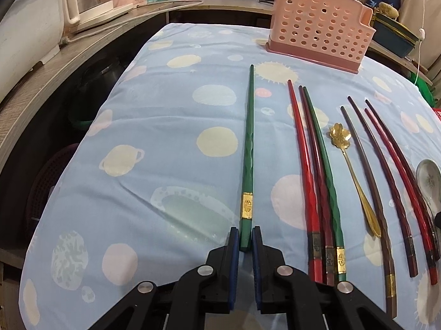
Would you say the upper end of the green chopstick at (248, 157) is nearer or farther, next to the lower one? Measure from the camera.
farther
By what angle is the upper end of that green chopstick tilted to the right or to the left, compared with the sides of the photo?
right by 2°
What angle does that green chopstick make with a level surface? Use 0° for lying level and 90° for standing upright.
1°
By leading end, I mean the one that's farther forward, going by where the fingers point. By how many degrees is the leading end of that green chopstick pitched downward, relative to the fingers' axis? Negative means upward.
-44
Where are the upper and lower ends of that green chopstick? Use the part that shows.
(251, 64) and (244, 251)
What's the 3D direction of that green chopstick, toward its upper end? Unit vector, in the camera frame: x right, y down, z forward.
x=0.11, y=-0.81, z=0.58
